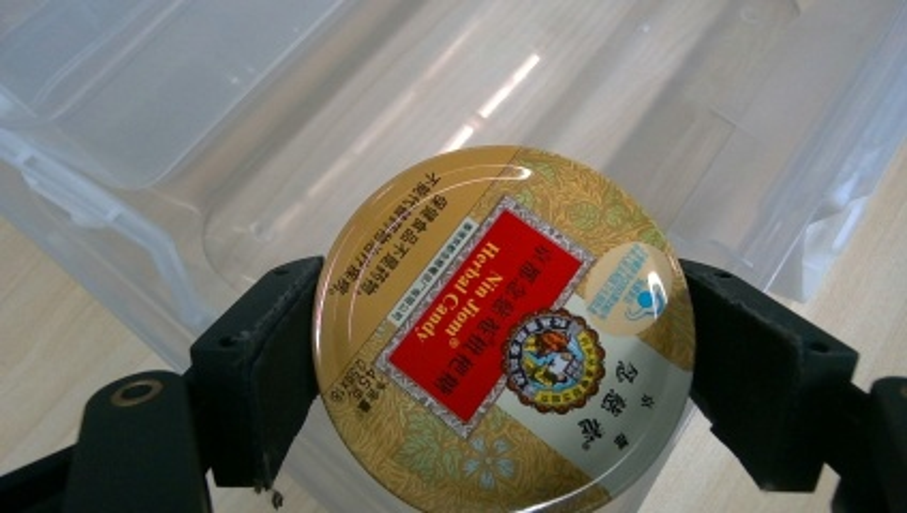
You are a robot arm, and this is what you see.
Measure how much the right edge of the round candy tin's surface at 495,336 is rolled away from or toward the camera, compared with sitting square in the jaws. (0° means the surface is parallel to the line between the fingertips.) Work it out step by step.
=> Normal (right, down, forward): [0.00, -0.17, -0.98]
Line between the fingertips: [1.00, 0.00, 0.00]
Result: 0°.
